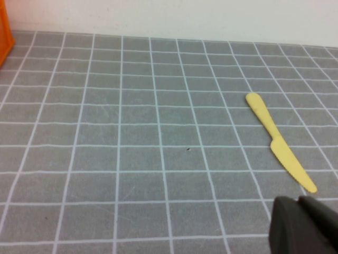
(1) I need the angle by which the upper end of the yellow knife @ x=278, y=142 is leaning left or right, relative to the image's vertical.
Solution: 30° left
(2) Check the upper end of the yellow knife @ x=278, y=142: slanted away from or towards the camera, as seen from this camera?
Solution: Away from the camera
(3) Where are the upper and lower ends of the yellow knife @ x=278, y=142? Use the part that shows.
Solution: x=250, y=92 and x=309, y=195
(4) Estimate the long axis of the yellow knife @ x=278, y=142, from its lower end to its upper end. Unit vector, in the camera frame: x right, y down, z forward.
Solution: (-0.17, -0.69, 0.71)
